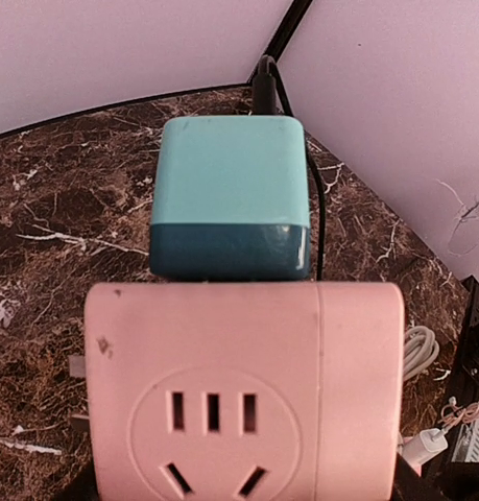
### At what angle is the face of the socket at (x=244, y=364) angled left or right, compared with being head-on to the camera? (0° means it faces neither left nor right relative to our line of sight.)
2 deg left.

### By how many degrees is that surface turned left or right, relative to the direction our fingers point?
2 deg left.

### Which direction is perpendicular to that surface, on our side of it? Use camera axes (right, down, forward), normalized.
[-0.04, -0.16, -0.99]

